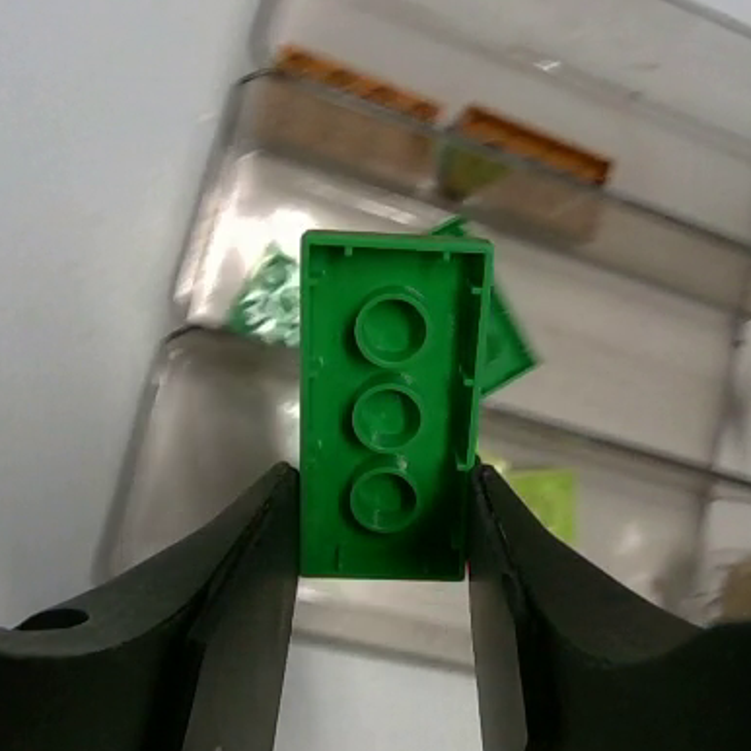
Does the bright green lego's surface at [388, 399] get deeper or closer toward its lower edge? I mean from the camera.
Deeper
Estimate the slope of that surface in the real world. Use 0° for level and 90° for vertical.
23 degrees
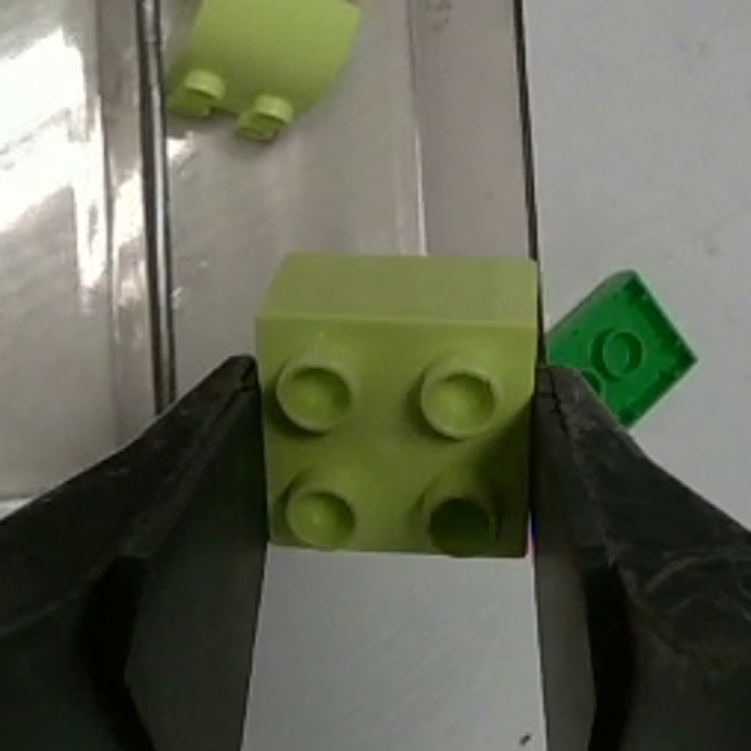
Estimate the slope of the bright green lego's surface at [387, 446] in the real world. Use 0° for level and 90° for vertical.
35 degrees
